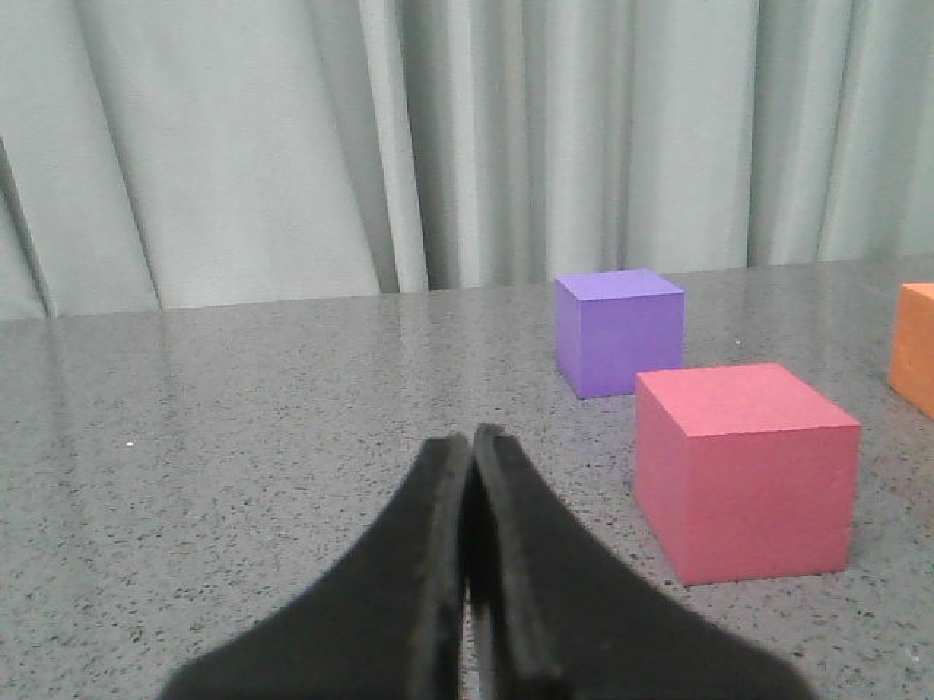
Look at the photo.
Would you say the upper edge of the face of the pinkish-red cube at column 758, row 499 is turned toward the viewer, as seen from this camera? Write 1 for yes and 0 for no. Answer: 1
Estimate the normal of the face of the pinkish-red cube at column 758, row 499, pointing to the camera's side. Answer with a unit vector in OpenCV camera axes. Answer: [0.04, 0.34, -0.94]
